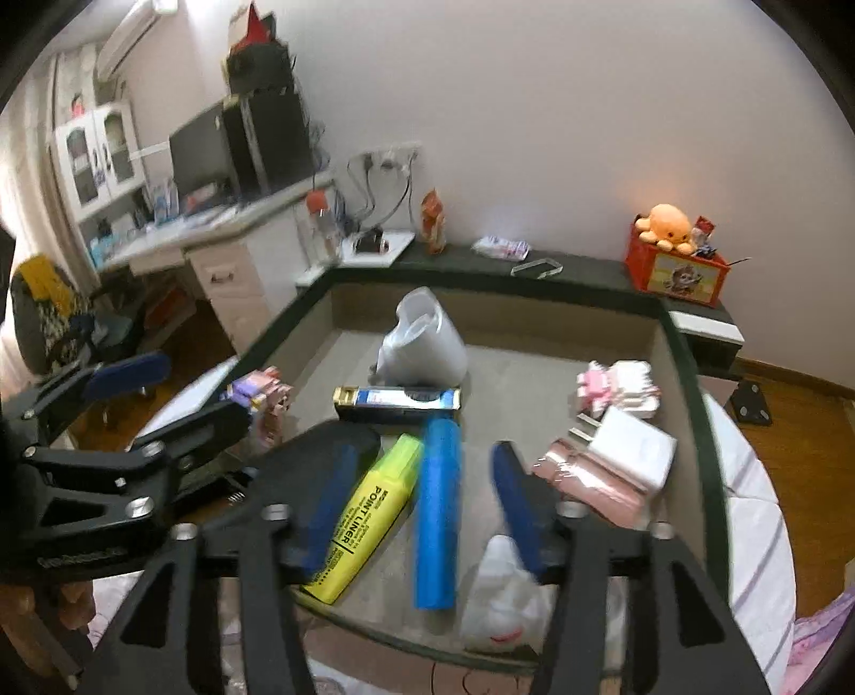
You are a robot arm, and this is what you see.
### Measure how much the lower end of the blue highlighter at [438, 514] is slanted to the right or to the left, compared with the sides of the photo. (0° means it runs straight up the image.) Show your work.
Ends: lower [433, 609]; upper [441, 418]
Result: left by 2 deg

